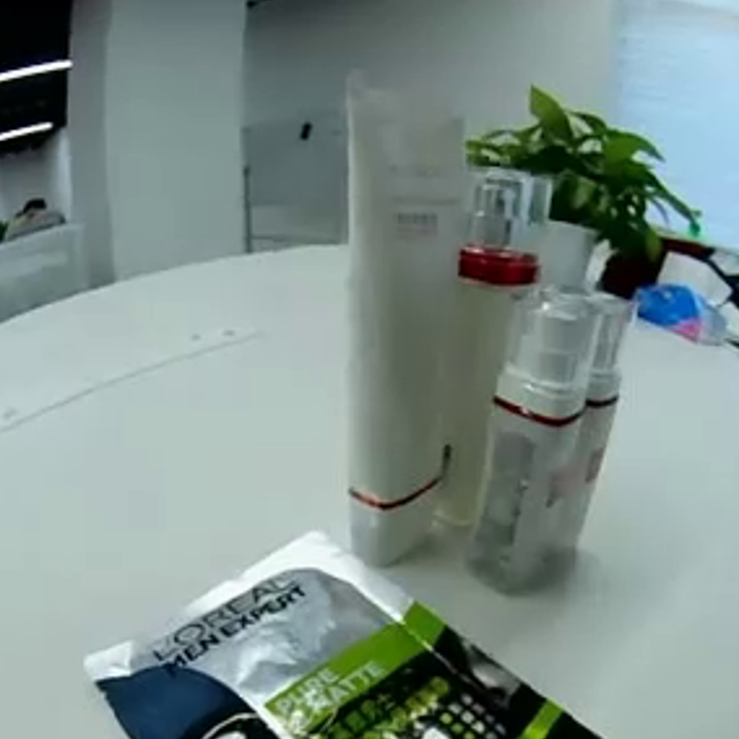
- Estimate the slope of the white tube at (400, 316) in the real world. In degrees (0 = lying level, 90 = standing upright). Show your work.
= Ends: upper (410, 77); lower (388, 564)
Axis, lower to upper (right, down, forward): (0.02, -0.95, -0.31)
Up: (0.03, -0.94, -0.34)
Result: 88 deg
